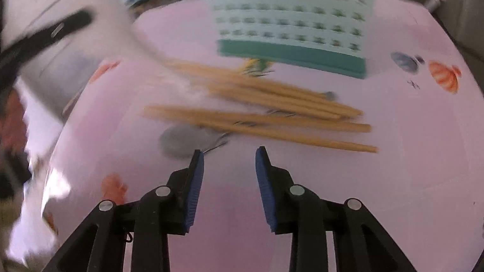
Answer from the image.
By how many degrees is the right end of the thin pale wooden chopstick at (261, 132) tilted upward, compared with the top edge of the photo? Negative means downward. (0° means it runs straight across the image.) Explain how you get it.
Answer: Ends: right (377, 150); left (144, 109)
Result: -10
